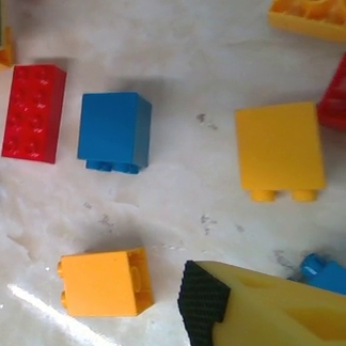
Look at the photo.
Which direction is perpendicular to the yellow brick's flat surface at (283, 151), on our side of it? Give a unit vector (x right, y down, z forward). [-0.22, -0.07, -0.97]
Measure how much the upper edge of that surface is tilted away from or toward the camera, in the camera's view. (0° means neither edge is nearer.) 6° away.
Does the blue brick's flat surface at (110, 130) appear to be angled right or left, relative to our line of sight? Left.
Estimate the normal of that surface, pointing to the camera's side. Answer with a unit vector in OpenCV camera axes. [-0.21, -0.06, -0.98]
